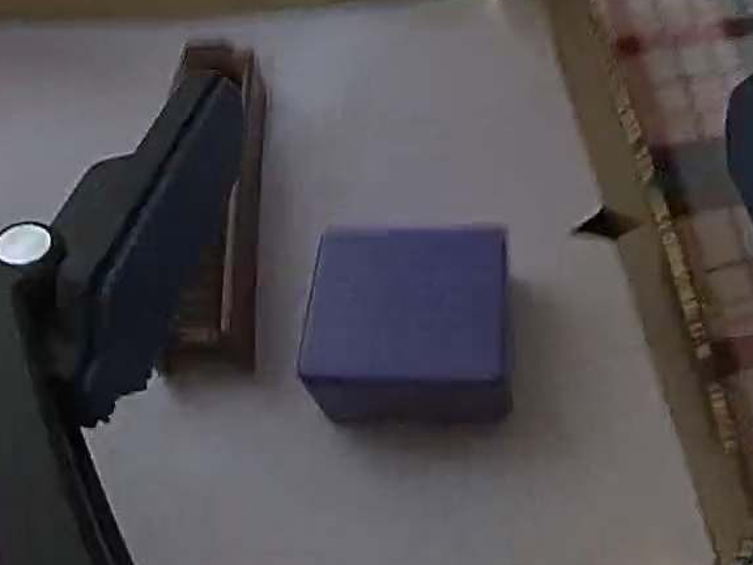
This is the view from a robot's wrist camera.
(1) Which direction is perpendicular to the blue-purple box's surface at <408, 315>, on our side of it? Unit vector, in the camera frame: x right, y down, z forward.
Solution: [-0.19, -0.52, -0.83]
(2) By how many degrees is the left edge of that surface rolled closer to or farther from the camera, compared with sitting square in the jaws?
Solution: 6 degrees farther.
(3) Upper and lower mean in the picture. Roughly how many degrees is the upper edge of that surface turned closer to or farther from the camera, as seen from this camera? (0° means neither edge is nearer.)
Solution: 29 degrees farther.
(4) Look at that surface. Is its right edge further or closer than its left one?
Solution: Closer.
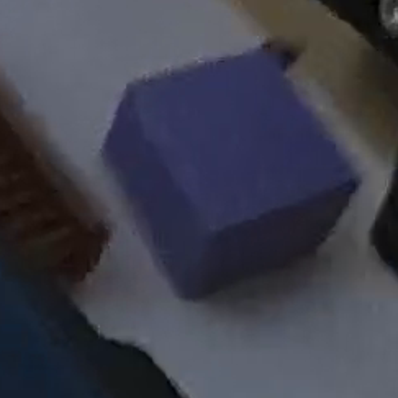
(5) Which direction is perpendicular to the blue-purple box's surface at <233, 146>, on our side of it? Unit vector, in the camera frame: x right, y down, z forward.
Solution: [0.35, -0.60, -0.72]
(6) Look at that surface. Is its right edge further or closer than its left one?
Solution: Further.
